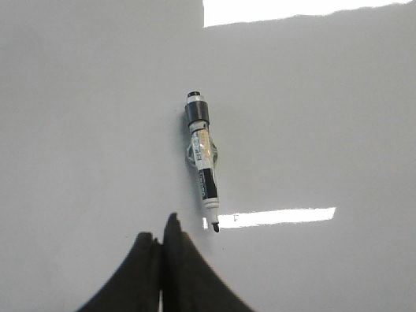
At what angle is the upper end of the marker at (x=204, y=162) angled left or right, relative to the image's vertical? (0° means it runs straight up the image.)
9 degrees left
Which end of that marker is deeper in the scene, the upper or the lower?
Upper
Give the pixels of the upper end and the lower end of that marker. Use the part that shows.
(x=193, y=91) and (x=216, y=232)
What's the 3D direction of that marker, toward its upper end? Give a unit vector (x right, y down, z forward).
(-0.16, -0.96, 0.23)
